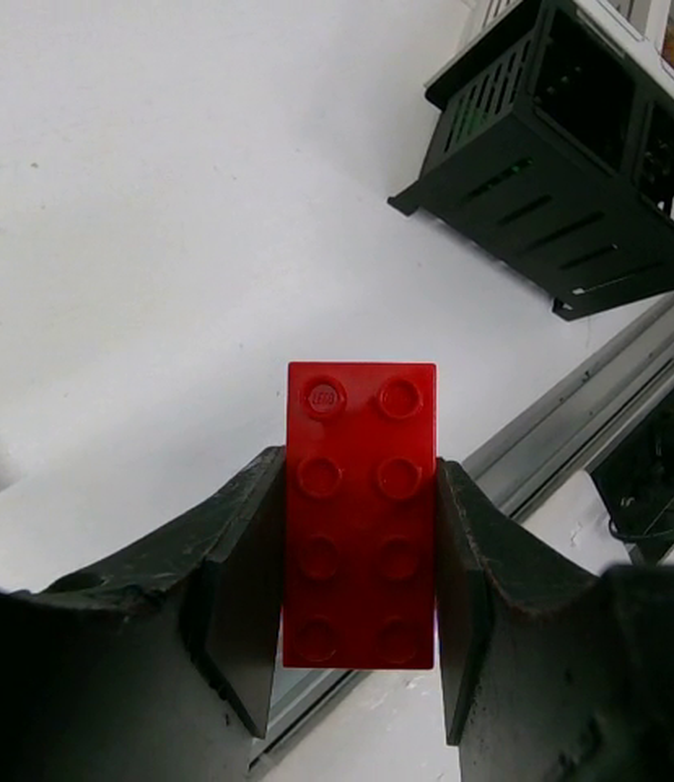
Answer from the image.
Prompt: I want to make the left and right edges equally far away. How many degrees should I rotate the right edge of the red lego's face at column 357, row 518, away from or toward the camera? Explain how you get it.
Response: Normal (right, down, forward): x=-0.08, y=-0.12, z=-0.99
Result: Turn it 3 degrees away from the camera.

